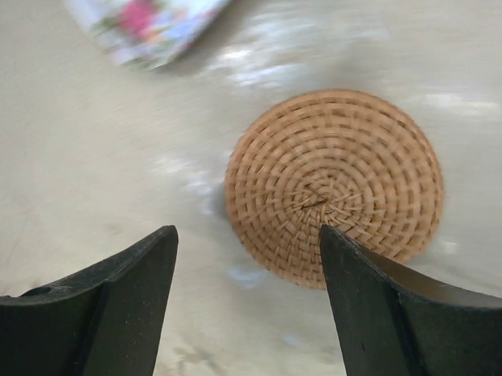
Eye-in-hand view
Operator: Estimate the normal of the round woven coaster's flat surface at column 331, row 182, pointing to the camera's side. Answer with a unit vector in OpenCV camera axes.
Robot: (-0.27, 0.24, -0.93)
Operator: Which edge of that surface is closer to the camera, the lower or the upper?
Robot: upper
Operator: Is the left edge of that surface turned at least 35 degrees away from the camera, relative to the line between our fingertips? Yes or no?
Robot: no
